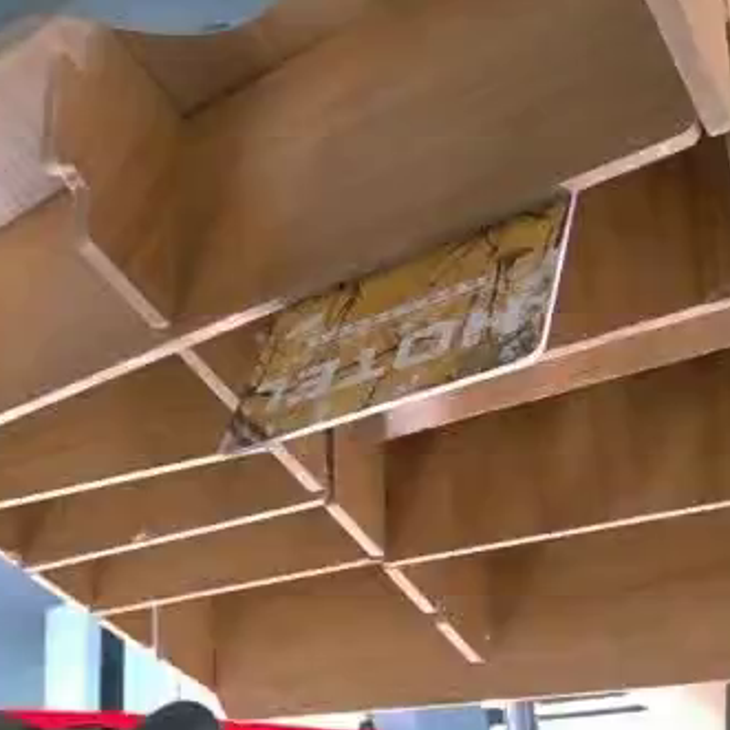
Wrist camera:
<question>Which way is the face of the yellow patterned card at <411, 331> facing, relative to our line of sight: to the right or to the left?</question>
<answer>Left</answer>
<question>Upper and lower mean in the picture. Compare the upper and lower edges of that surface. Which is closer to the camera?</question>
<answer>Lower</answer>
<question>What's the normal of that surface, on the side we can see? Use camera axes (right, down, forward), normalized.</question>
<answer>(-0.51, -0.73, -0.45)</answer>
